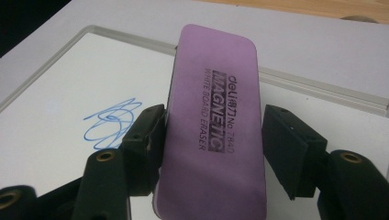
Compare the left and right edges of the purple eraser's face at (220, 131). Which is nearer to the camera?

the left edge

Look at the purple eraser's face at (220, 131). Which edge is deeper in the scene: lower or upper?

the upper edge

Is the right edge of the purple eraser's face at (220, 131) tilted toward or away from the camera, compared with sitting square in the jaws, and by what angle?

away from the camera by 7°

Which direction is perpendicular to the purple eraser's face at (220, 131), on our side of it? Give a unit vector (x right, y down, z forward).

[0.13, -0.39, -0.91]

